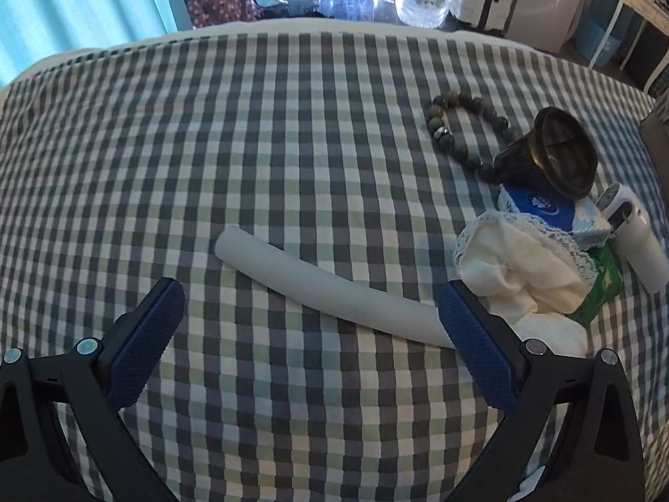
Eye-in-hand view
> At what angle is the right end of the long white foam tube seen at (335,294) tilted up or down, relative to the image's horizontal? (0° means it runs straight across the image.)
21 degrees down.
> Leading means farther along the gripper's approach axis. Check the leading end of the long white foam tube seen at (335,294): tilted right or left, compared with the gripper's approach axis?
Left.
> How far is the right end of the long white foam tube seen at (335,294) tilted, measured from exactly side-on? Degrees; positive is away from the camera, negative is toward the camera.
-3
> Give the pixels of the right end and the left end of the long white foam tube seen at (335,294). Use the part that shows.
(457,336) and (216,242)
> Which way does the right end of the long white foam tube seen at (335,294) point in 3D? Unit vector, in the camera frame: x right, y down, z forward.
(0.93, 0.36, -0.09)
